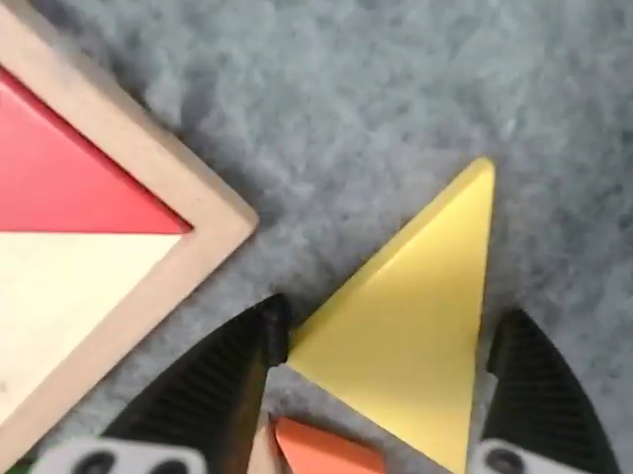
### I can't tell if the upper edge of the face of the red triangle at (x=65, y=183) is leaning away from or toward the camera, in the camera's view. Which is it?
Toward

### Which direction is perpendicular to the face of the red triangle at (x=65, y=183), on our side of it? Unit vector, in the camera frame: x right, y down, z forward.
(-0.01, 0.42, -0.91)

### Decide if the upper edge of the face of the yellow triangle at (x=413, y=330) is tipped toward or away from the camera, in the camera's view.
Toward

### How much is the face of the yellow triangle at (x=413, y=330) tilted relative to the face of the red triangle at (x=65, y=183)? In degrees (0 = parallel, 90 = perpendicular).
1 deg

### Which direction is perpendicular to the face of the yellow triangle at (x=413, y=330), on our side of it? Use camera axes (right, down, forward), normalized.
(-0.03, 0.43, -0.90)

